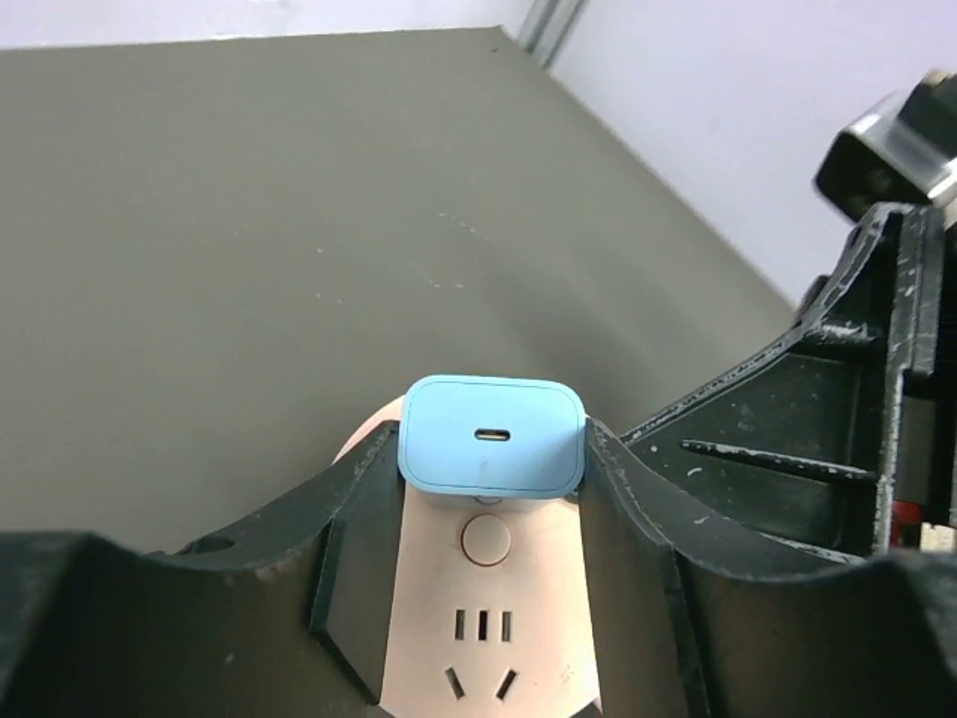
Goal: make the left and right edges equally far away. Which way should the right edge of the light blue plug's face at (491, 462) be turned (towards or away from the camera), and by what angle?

0°.

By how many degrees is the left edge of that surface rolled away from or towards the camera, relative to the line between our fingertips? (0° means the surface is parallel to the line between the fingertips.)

0°.

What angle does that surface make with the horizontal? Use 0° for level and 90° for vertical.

35°.

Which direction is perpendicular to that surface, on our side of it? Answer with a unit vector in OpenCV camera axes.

x=-0.03, y=-0.22, z=-0.98

